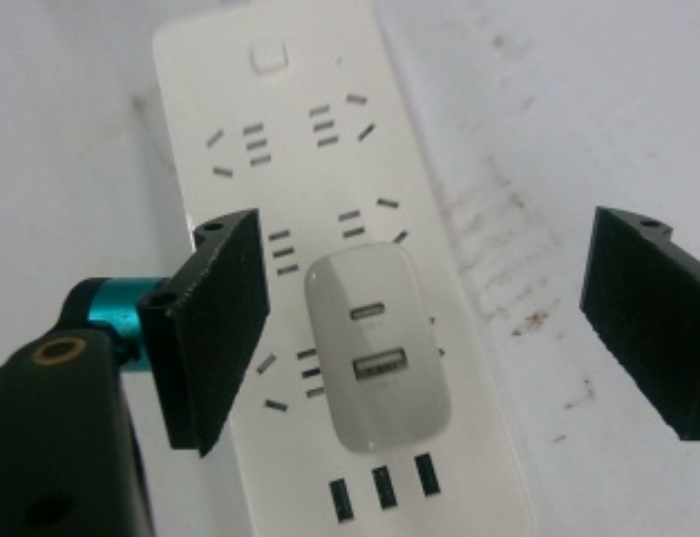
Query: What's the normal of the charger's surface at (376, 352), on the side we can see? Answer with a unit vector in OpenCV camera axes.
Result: (-0.12, -0.23, -0.97)
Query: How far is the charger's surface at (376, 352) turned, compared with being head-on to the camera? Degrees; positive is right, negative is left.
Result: -4
